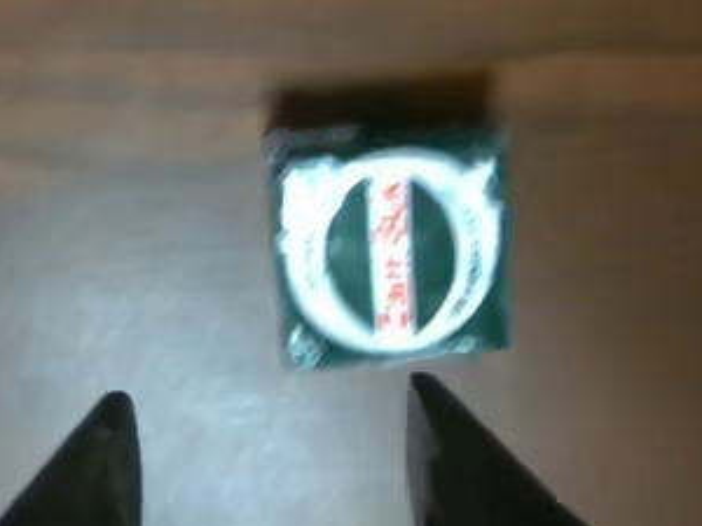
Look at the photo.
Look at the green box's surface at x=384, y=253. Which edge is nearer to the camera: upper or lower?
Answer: Upper.
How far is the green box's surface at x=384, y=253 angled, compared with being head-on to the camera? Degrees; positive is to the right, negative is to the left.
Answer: 11
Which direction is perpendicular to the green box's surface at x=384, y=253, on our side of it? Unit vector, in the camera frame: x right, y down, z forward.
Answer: (0.15, 0.34, -0.93)
